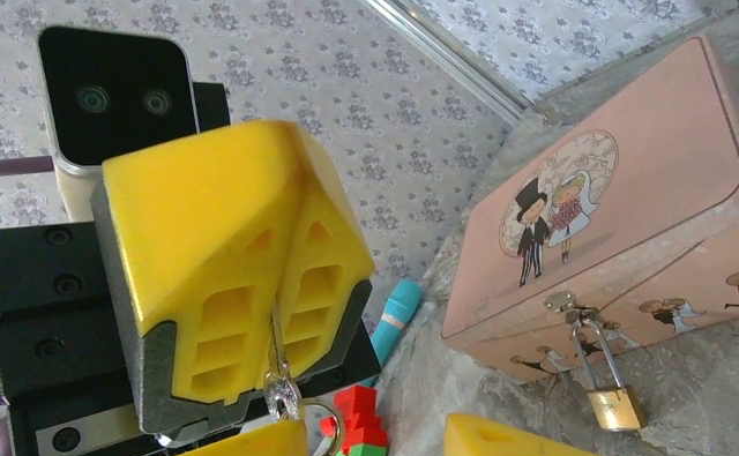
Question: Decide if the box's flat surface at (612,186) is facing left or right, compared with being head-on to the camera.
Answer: left

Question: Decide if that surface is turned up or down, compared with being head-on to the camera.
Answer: up

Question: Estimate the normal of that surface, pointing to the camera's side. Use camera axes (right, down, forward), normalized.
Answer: [-0.83, -0.52, -0.20]

